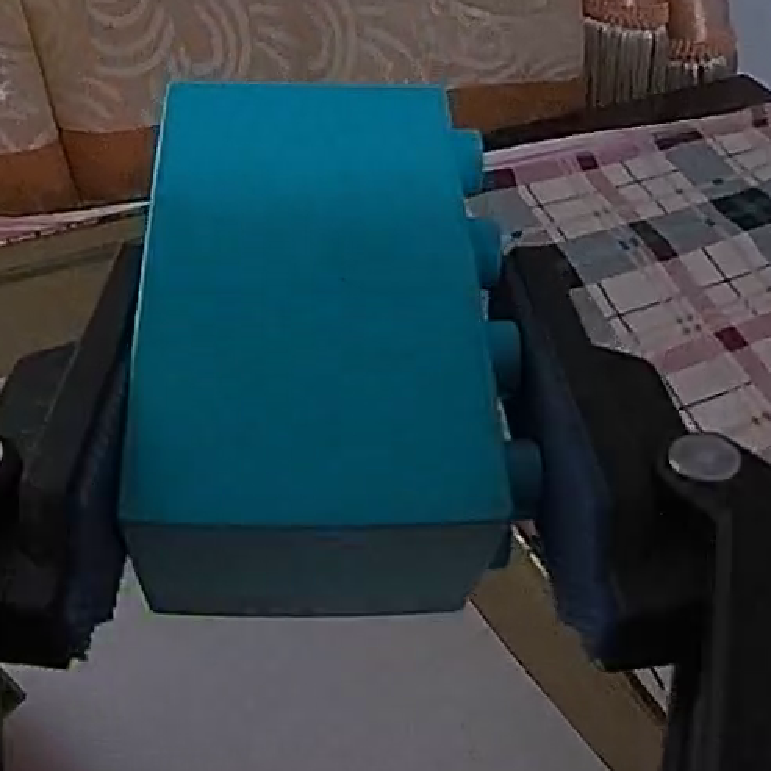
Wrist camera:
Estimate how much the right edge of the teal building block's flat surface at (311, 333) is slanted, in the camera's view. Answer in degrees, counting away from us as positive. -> 2
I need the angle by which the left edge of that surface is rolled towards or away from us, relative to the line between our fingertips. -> 2 deg towards us
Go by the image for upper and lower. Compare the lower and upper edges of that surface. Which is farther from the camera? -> the upper edge
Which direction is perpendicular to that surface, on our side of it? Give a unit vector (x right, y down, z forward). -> x=0.09, y=-0.49, z=-0.87
